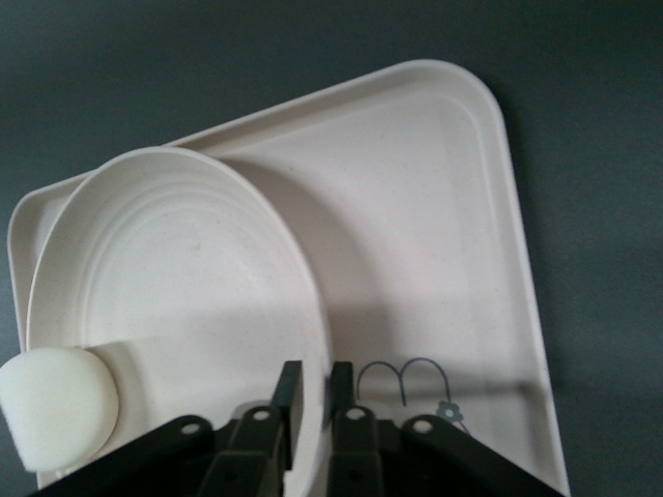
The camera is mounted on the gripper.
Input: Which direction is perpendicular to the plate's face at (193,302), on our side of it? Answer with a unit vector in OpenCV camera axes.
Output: (-0.36, 0.04, -0.93)
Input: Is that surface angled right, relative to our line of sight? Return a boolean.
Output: False
